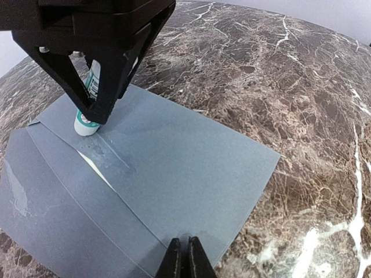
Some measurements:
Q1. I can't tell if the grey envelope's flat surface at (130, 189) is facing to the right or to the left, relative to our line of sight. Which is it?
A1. Left

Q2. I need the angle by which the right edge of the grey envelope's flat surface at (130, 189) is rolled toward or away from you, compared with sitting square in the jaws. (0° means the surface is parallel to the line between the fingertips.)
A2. 4 deg toward

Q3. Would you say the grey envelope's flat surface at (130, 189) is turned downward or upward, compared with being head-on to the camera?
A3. Up

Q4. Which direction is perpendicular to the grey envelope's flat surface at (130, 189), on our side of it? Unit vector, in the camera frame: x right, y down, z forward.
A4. (-0.08, -0.61, -0.79)

